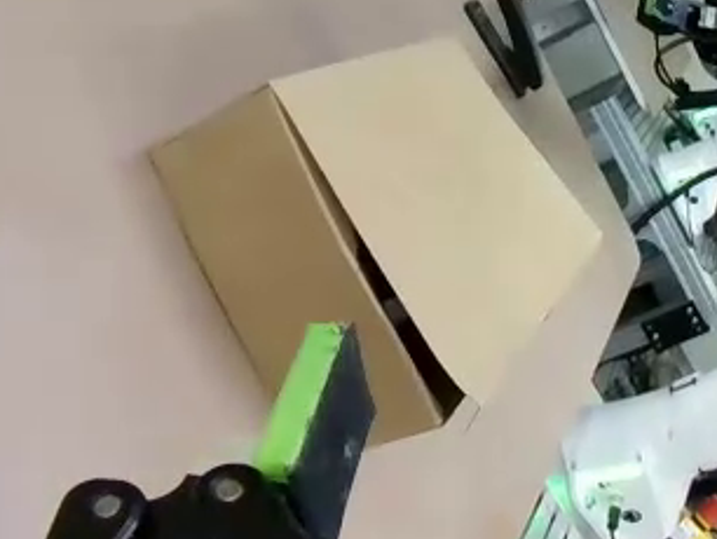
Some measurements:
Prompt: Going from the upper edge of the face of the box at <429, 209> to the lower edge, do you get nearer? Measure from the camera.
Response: Yes

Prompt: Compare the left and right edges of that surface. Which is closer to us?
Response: Left

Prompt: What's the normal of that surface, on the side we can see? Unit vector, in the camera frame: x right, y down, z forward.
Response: [0.75, -0.36, -0.56]

